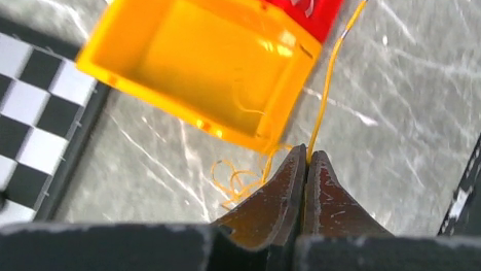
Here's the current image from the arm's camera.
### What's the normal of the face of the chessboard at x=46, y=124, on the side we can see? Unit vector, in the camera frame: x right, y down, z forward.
x=-0.15, y=-0.05, z=-0.99

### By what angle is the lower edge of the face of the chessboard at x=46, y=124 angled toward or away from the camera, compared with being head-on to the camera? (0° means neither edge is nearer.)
Toward the camera by 5°

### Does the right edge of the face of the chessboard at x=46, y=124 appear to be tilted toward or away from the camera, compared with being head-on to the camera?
Toward the camera

